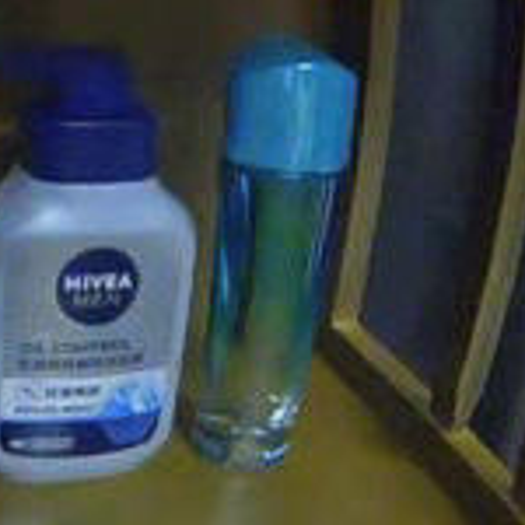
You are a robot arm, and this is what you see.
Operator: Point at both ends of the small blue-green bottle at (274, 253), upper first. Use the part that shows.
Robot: (298, 37) and (230, 466)
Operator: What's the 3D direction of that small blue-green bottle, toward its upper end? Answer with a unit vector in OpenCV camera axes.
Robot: [0.15, -0.90, -0.42]
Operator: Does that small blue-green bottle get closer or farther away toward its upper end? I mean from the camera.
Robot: closer
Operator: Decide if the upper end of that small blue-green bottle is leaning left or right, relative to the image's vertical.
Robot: right
